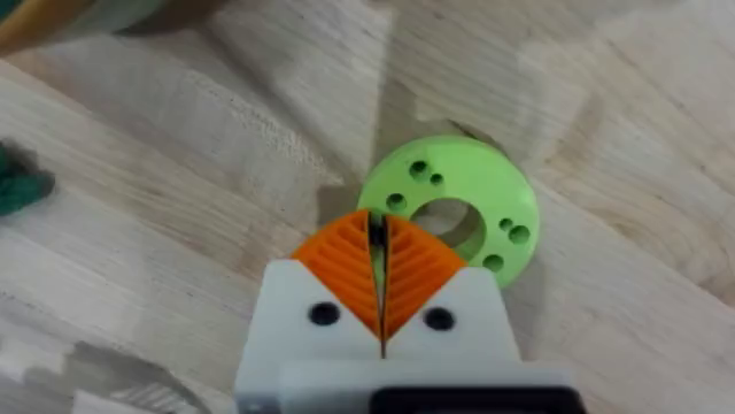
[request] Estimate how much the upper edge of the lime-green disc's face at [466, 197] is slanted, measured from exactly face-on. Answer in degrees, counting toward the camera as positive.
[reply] 22
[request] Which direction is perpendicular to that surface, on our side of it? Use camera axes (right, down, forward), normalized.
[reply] x=-0.04, y=0.39, z=-0.92
